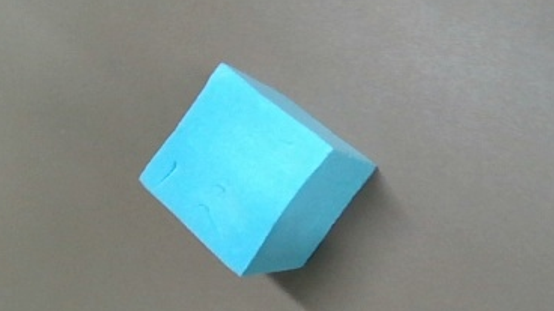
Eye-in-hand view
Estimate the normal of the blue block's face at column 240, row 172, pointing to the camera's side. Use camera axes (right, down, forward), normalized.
(-0.41, -0.15, -0.90)
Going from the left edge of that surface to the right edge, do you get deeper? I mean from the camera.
no
